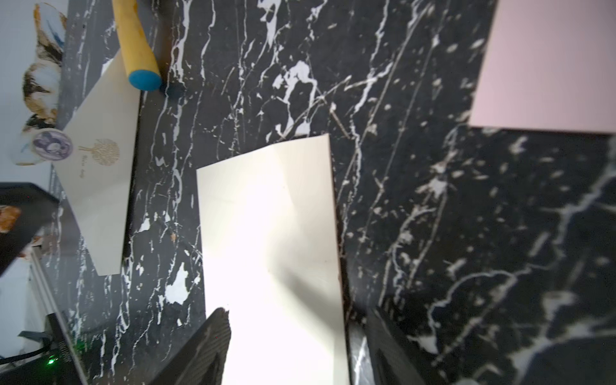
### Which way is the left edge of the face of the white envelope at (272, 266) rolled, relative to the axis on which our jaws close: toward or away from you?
Away.

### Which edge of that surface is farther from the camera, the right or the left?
Left.

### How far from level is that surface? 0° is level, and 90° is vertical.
0°.

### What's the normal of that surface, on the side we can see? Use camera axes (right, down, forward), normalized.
x=-0.49, y=-0.03, z=-0.87

